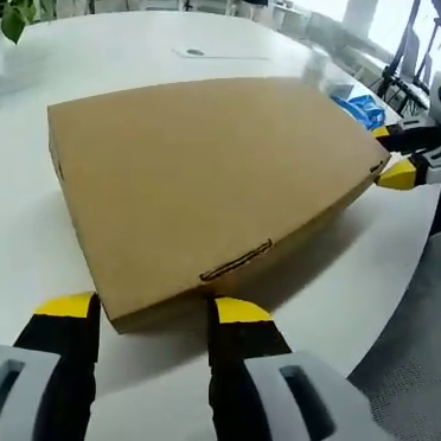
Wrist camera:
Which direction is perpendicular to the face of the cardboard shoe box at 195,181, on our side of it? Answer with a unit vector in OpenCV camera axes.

x=0.28, y=-0.51, z=-0.81

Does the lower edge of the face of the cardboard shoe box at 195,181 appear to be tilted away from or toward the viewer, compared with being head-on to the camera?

Toward.

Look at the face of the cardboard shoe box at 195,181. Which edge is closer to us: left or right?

Left.

